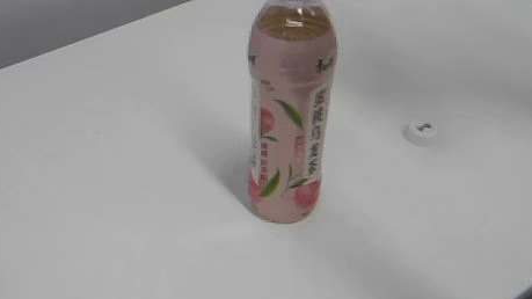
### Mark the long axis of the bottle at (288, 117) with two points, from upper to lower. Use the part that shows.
(296, 0) and (281, 222)

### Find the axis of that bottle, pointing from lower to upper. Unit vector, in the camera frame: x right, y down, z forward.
(0.02, -0.83, -0.56)

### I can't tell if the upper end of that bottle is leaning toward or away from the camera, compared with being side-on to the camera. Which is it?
toward

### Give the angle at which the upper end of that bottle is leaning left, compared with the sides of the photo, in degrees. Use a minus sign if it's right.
-4

